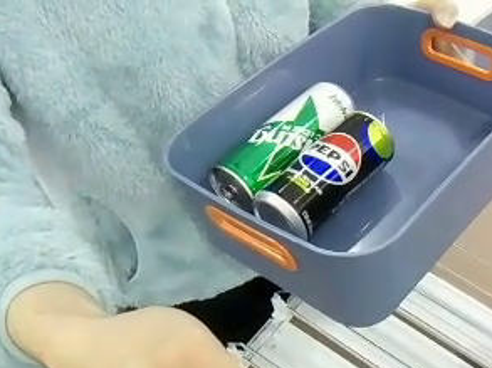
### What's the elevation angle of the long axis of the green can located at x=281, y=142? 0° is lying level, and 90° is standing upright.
0 degrees

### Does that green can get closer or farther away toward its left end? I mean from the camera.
closer

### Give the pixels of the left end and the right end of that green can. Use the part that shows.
x=219, y=196 and x=344, y=90

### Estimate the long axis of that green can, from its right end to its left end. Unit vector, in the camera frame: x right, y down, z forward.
[-0.68, 0.62, -0.40]

